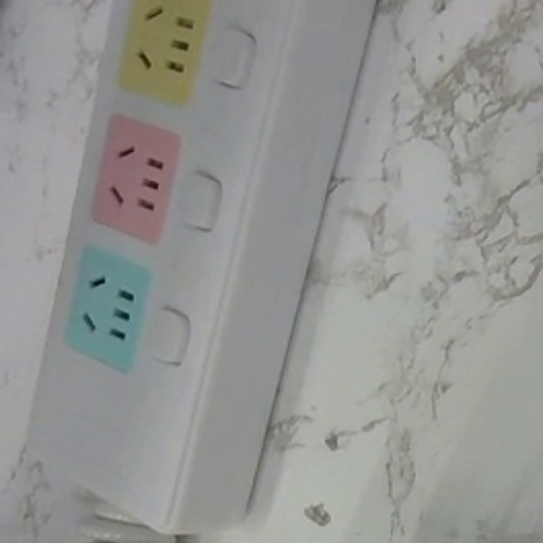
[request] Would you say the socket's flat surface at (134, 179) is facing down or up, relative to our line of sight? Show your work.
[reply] Normal (right, down, forward): x=-0.74, y=-0.16, z=-0.66
Result: Up
